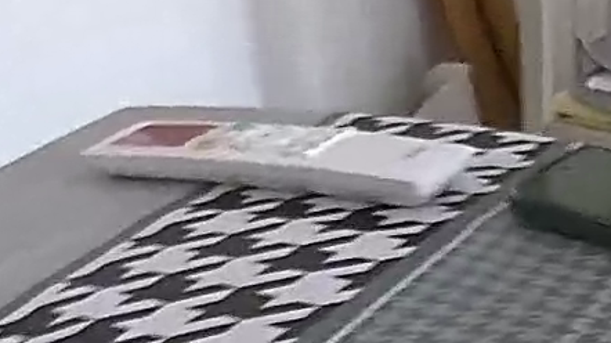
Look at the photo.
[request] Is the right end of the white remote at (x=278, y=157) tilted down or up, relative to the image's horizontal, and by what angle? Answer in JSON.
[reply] {"direction": "down", "degrees": 5}
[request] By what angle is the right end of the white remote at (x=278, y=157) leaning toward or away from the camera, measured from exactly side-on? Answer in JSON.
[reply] {"direction": "toward", "degrees": 38}
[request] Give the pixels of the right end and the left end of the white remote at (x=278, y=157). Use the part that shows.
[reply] (x=471, y=182) and (x=84, y=146)
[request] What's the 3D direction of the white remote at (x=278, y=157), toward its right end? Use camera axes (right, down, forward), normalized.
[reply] [0.82, 0.10, -0.56]
